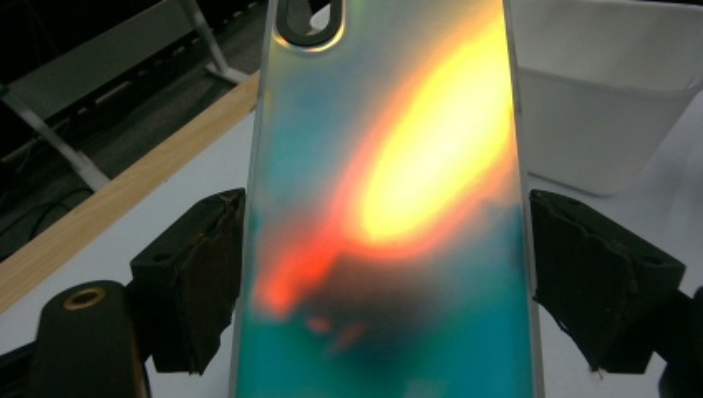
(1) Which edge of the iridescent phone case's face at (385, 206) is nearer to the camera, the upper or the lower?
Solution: Lower
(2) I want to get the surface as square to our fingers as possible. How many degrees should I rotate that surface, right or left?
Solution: 0 deg
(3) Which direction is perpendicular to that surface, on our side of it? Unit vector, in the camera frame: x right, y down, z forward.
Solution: [0.00, -0.22, -0.98]
